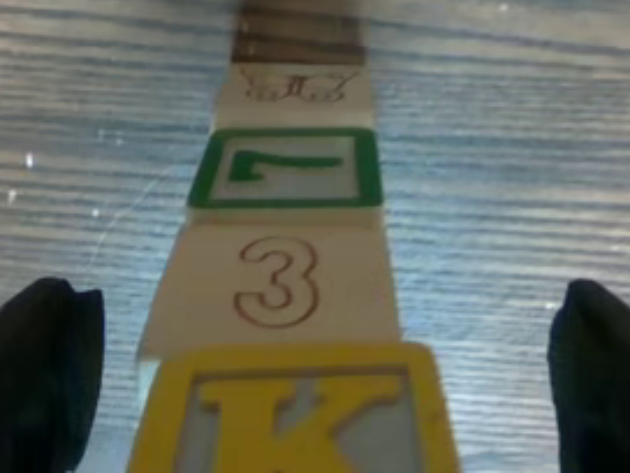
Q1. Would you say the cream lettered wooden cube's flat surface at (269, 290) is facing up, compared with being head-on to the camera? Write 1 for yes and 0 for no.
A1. 1

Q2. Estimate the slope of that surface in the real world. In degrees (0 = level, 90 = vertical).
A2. 88 degrees

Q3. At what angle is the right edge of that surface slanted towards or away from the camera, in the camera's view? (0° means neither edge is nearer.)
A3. 2 degrees towards

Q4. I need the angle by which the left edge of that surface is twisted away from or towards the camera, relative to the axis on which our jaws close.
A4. 1 degree away

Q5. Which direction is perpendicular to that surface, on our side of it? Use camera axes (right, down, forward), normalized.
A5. (0.01, -0.84, -0.55)

